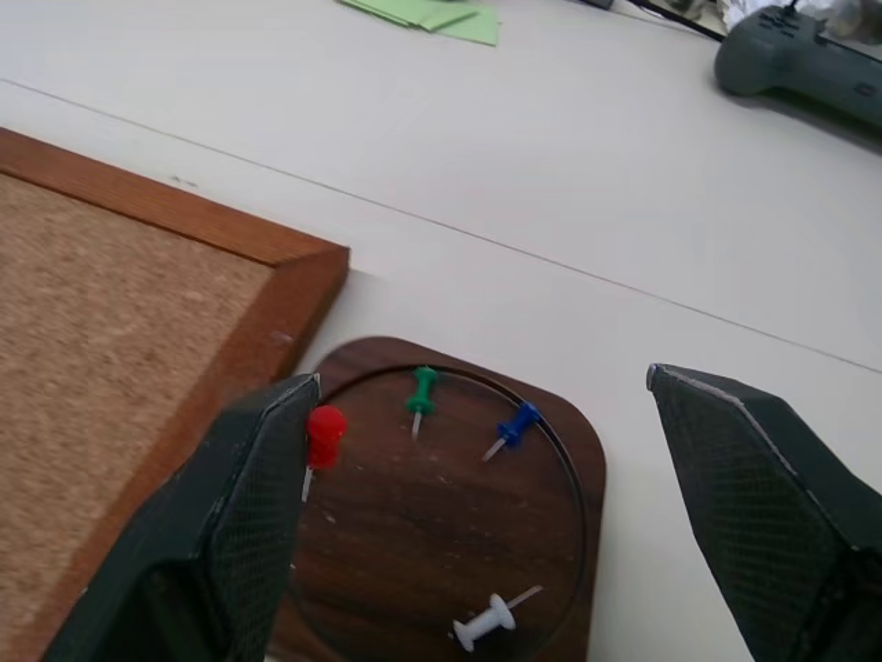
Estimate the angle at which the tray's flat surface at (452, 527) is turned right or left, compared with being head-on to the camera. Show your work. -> Normal (right, down, forward): x=0.18, y=-0.59, z=-0.78
Result: 12 degrees right
